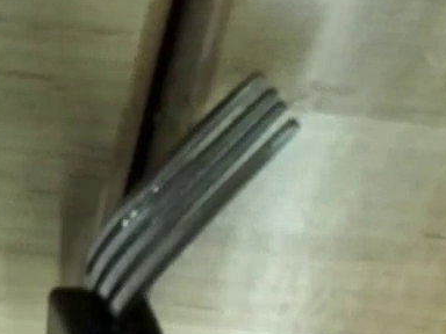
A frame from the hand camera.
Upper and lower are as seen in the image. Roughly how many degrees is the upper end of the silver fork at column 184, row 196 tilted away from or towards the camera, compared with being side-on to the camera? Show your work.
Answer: Ends: upper column 279, row 89; lower column 95, row 295
Axis, lower to upper (right, down, forward): [0.64, -0.76, 0.11]
Result: Away from the camera by 3°
